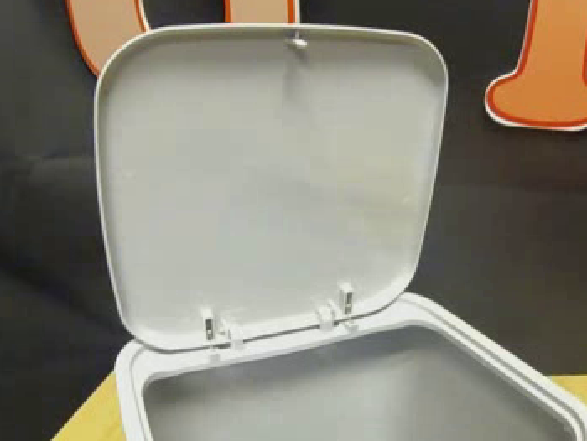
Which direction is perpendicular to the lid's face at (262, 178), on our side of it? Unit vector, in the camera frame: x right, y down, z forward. (0.38, 0.43, -0.82)
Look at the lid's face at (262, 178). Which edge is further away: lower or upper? the lower edge
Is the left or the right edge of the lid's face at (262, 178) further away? the right edge
